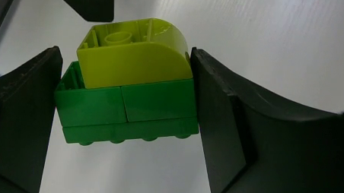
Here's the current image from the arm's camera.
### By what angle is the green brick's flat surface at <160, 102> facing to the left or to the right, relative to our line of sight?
1° right

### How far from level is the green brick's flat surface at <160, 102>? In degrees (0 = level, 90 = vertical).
16°

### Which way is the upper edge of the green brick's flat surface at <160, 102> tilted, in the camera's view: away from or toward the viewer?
Toward

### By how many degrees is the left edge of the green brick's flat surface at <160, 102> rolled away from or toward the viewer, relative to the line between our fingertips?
3° away

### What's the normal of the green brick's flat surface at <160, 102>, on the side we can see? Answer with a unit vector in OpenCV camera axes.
[0.05, 0.54, -0.84]

